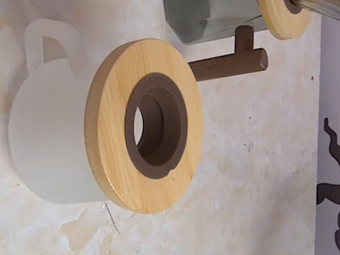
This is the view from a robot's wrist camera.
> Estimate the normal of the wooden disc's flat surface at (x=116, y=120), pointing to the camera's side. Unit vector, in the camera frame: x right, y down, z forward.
(0.80, 0.01, -0.60)
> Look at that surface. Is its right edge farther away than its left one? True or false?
True.
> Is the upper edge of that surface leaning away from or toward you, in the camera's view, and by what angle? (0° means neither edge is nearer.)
0°.
